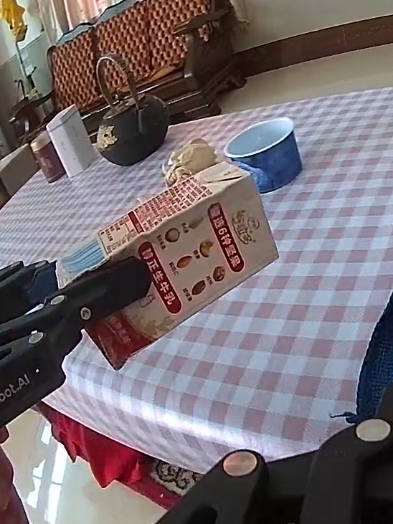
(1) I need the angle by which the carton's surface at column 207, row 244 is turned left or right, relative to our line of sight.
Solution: right by 17°
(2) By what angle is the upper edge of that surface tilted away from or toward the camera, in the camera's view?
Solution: toward the camera by 18°
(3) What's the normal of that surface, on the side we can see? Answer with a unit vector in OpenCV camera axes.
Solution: x=0.26, y=0.33, z=-0.91
